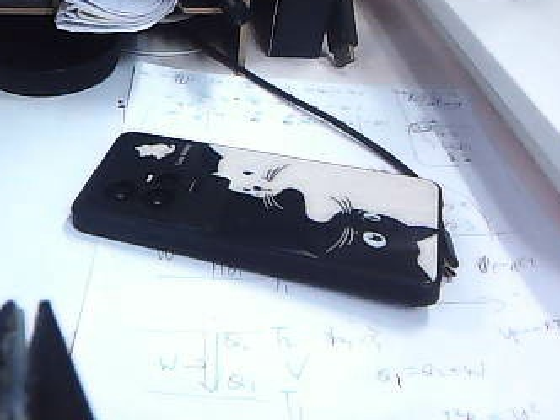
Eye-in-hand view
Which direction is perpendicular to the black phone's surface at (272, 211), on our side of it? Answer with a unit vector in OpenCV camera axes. x=0.05, y=-0.79, z=-0.61
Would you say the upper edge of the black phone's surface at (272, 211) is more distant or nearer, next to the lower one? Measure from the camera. More distant
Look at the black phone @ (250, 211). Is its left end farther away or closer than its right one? Farther away
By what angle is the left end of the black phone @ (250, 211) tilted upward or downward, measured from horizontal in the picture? Up by 13 degrees
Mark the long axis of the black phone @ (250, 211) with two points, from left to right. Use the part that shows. (79, 171) and (443, 256)
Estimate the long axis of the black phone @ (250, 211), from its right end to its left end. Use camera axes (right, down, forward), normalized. x=-0.97, y=-0.19, z=0.16
